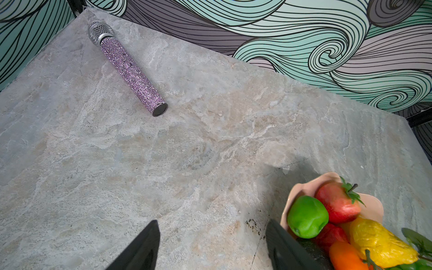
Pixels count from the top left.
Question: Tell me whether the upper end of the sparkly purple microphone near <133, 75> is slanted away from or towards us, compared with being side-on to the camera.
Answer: away from us

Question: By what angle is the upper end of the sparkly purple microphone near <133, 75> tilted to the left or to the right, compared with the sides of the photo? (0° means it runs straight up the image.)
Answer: to the left by 38°

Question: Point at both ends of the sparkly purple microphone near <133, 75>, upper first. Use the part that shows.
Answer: <91, 22> and <163, 113>

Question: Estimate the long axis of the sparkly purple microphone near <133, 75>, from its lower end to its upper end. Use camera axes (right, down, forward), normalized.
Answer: (-0.66, -0.74, 0.15)

